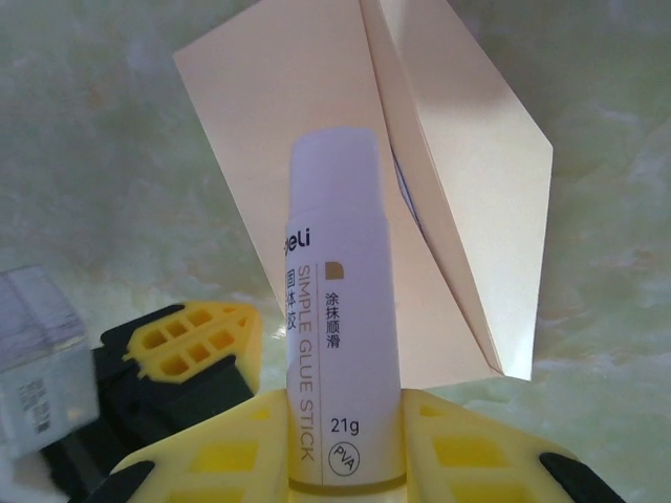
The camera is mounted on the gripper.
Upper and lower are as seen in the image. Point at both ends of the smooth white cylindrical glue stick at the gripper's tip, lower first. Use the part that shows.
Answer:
(346, 492) and (332, 128)
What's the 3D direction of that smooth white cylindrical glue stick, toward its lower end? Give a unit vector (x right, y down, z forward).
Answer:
(0.04, 0.96, -0.29)
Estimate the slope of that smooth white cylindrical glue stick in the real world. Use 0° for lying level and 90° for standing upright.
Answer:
32 deg
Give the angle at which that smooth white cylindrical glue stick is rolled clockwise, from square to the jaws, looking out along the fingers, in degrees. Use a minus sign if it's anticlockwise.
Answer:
-1
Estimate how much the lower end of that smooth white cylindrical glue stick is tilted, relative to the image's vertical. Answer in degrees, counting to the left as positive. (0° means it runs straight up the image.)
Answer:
-2
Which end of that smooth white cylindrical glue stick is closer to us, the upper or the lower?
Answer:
lower
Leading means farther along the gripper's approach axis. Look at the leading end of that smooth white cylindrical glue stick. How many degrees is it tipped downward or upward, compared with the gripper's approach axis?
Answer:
up by 49 deg
